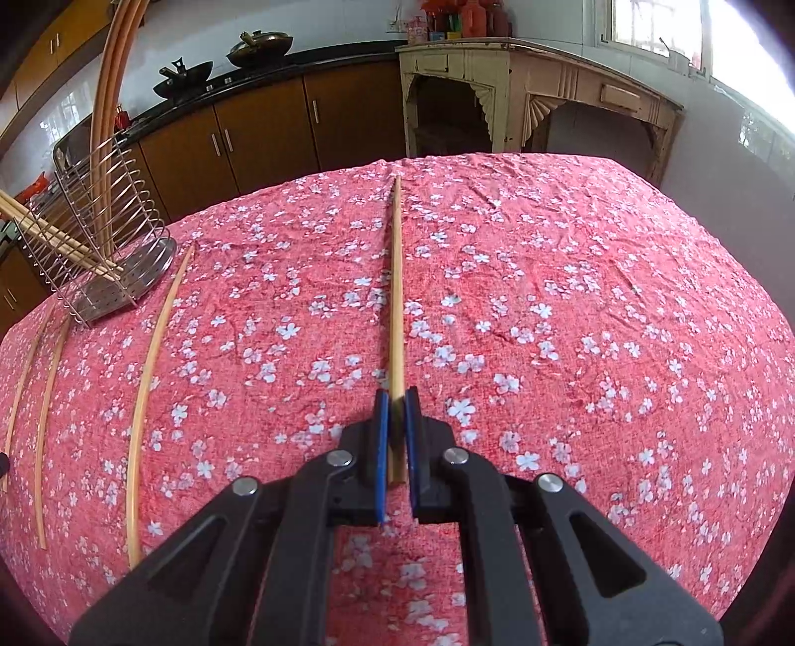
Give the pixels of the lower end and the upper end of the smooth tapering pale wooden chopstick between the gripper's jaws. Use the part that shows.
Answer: 396,484 and 396,175
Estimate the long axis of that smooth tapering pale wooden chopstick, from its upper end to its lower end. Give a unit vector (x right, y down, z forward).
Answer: [0.00, 0.75, -0.66]
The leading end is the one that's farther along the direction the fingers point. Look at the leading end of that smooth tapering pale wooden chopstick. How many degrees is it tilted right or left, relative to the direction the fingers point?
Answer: 0 deg
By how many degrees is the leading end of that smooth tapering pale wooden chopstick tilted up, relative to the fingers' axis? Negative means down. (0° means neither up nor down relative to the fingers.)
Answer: 34
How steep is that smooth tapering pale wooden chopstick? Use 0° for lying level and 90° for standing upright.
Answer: 1 deg
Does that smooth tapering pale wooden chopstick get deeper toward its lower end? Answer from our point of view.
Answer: no
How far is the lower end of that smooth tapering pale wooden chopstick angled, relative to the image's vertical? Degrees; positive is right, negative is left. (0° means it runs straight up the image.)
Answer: 0
